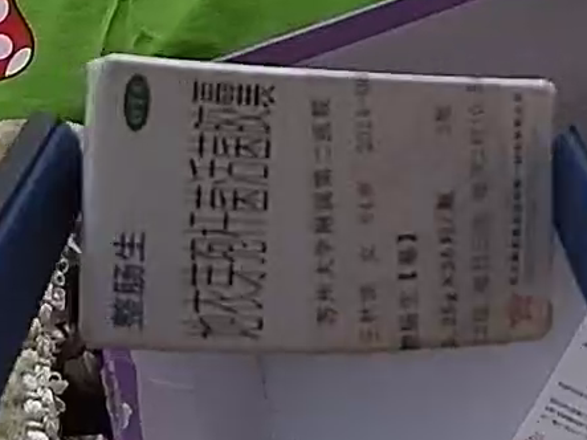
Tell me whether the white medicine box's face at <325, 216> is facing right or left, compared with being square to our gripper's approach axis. Right
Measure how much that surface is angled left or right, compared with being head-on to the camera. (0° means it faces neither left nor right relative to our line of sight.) Right by 14°
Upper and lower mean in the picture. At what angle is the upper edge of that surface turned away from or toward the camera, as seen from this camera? Toward the camera by 13°
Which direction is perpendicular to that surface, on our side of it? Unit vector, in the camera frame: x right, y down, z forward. [0.20, 0.23, -0.95]
